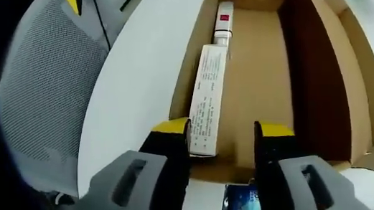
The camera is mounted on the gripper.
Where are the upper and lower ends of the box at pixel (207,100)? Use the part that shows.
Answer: (214,44) and (201,155)
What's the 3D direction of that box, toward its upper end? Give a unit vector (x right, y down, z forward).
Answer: (0.17, -0.96, 0.24)
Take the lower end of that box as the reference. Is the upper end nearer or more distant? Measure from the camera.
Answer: more distant
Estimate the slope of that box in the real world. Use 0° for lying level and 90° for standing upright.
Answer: 1°
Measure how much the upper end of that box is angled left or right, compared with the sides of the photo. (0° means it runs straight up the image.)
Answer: 7° right
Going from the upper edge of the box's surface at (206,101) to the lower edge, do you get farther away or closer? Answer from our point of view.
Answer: closer
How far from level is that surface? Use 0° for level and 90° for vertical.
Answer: 1°
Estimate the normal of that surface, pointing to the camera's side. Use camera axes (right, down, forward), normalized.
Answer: (-0.21, -0.27, -0.94)
